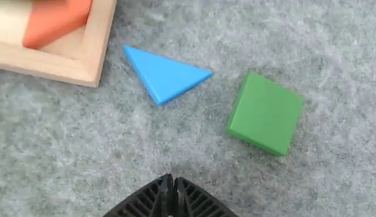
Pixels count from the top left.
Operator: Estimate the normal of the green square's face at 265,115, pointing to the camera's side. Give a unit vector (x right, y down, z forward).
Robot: x=0.19, y=-0.23, z=-0.96
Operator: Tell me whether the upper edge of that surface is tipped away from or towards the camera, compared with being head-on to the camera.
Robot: Away from the camera
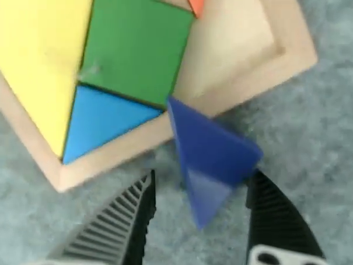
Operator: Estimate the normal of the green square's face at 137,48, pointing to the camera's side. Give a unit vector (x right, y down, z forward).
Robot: x=-0.05, y=0.25, z=-0.97
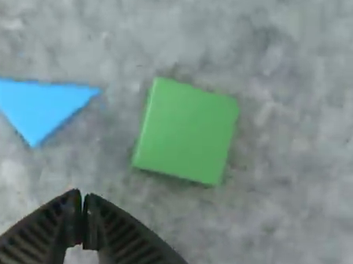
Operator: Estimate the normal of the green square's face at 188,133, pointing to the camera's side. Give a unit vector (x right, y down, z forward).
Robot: x=0.27, y=-0.05, z=-0.96
